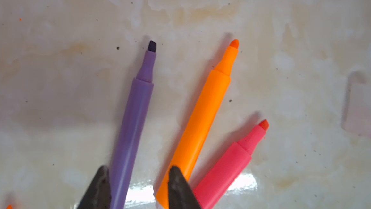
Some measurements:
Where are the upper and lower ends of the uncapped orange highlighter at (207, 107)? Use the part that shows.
(236, 39) and (177, 178)

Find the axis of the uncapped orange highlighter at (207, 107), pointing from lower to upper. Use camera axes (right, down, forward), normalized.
[0.43, -0.90, -0.02]

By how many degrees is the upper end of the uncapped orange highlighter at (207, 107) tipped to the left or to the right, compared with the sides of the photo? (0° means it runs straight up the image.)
23° right

